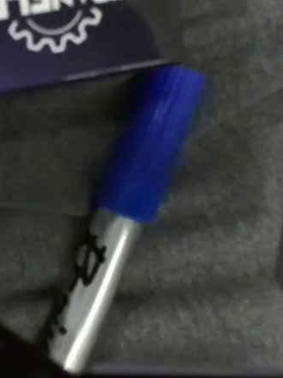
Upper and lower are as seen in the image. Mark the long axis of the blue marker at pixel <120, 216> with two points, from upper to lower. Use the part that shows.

<181, 66> and <59, 367>

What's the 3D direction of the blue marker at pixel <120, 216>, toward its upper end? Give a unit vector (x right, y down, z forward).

x=0.37, y=-0.92, z=-0.14

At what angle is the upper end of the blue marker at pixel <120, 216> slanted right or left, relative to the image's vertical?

22 degrees right

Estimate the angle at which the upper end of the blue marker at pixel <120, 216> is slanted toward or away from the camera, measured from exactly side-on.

12 degrees toward the camera

